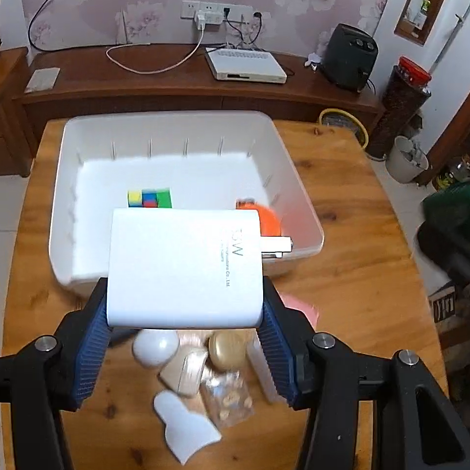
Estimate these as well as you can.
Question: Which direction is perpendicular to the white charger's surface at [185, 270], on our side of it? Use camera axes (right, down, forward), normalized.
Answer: [0.16, -0.25, -0.95]

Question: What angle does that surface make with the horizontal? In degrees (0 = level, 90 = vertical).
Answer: 15°.

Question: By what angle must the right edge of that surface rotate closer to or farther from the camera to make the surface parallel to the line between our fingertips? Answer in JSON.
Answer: {"turn": "farther", "degrees": 1}

